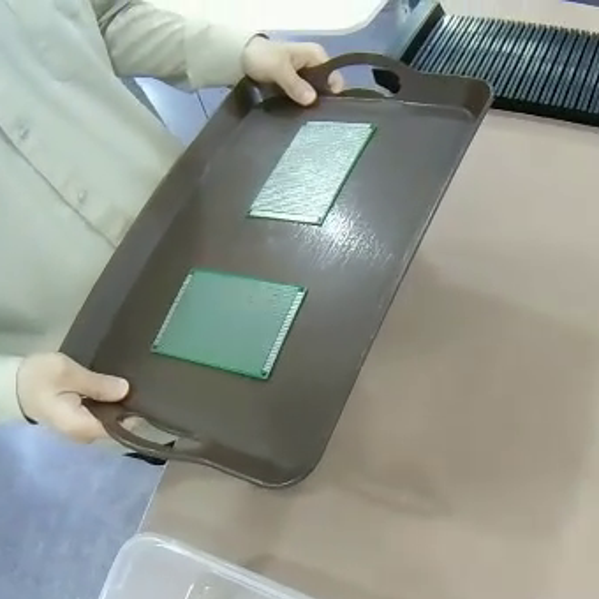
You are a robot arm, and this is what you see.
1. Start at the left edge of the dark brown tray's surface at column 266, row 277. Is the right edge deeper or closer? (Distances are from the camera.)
closer
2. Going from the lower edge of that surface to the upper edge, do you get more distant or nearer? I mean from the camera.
more distant
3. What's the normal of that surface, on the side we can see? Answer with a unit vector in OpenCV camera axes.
(-0.37, -0.53, -0.76)
